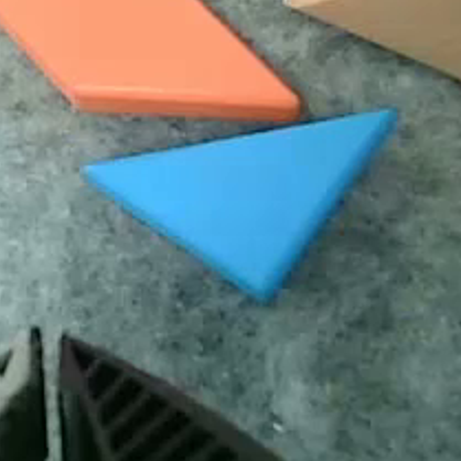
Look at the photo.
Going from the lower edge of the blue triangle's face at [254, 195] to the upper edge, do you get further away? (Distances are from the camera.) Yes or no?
Yes
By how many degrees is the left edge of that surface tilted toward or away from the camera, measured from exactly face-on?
2° toward the camera
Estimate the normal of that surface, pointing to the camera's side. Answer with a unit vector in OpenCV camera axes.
x=0.00, y=-0.25, z=-0.97
